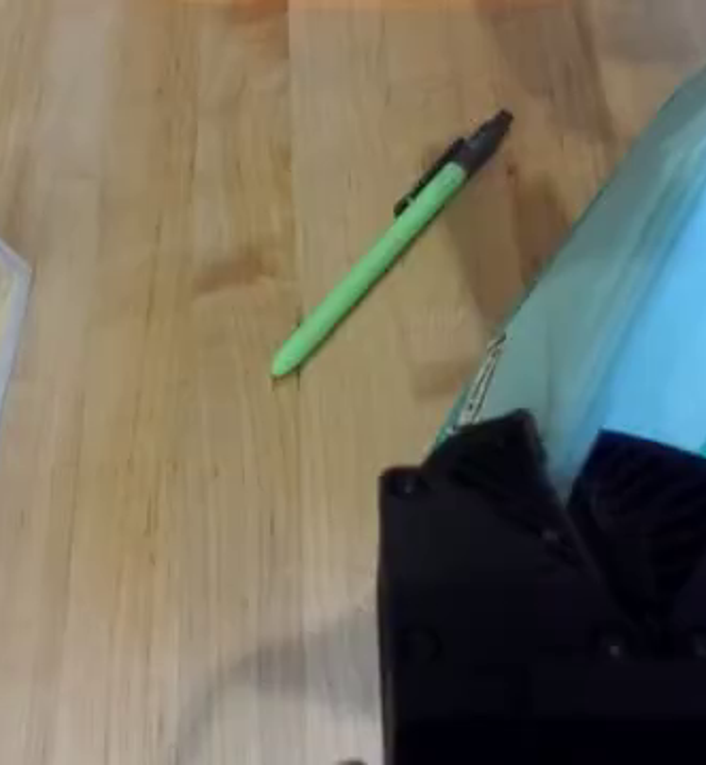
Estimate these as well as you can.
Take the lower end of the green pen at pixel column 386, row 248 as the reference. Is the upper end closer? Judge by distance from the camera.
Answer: No.
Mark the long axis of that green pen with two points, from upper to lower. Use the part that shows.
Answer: column 505, row 110 and column 274, row 376
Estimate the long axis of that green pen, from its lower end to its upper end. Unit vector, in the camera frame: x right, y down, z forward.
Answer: x=0.64, y=-0.75, z=0.15
